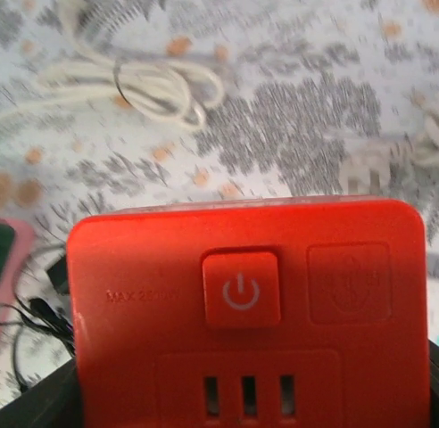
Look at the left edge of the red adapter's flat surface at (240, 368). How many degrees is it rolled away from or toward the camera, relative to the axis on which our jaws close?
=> 0°
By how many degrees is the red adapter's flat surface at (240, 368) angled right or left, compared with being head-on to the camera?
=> Left by 4°
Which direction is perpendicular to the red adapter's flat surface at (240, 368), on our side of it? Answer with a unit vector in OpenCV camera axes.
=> [-0.13, 0.06, -0.99]
